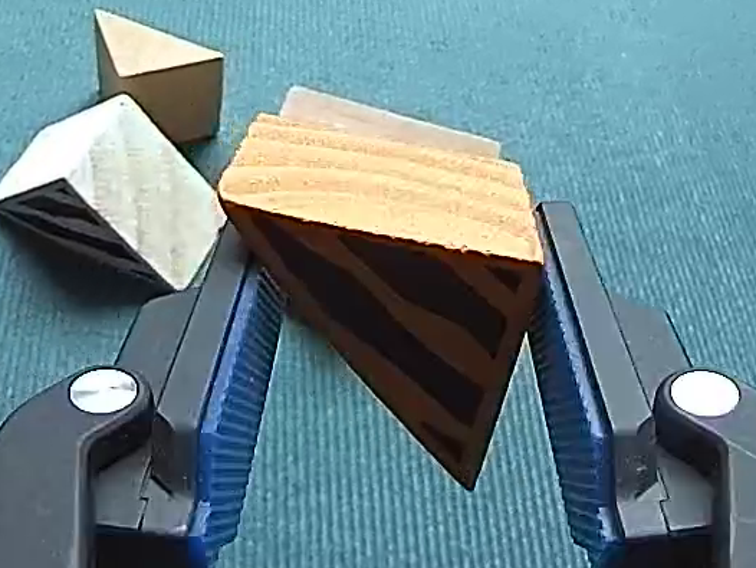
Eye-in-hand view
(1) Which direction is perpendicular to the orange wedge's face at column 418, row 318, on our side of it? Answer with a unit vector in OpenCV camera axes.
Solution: x=-0.14, y=0.63, z=-0.76
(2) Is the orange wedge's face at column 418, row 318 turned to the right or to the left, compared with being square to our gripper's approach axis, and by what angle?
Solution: to the left by 8 degrees
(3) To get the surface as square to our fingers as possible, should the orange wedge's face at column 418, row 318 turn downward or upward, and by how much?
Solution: turn it upward by 6 degrees
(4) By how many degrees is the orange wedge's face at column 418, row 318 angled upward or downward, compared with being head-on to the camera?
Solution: downward by 42 degrees
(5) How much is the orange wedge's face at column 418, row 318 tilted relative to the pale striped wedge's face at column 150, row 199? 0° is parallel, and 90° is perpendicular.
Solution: 72 degrees
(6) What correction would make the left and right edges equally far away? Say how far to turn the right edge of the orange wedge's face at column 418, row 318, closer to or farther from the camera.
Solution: turn it farther from the camera by 8 degrees
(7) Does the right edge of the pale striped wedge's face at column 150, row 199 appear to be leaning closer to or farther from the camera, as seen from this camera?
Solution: farther from the camera
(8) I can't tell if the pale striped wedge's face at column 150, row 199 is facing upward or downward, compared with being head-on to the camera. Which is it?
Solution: upward
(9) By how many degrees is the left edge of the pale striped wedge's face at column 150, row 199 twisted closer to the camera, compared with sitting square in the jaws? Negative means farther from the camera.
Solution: 49
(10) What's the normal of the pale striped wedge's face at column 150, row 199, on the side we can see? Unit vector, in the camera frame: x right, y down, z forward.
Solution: x=0.75, y=-0.13, z=-0.65
